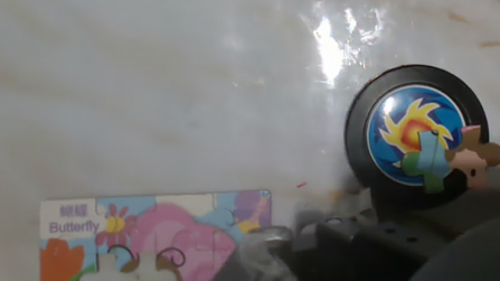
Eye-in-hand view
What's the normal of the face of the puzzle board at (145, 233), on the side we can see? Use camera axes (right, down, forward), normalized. (-0.19, 0.05, -0.98)
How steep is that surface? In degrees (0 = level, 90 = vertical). 0°
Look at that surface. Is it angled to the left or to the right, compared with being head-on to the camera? to the left
